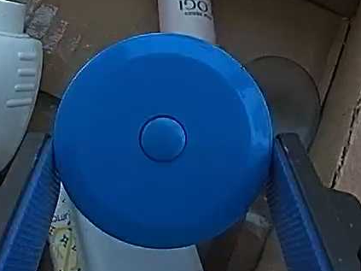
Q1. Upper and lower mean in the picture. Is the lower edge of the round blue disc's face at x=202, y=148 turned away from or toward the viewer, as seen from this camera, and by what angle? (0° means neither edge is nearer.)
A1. 1° toward the viewer

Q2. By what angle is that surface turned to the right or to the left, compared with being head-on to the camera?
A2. 4° to the right

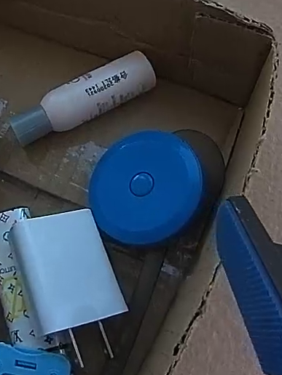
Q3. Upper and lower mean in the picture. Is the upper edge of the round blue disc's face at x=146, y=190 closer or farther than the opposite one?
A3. farther

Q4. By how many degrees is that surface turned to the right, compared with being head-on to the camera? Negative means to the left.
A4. -19

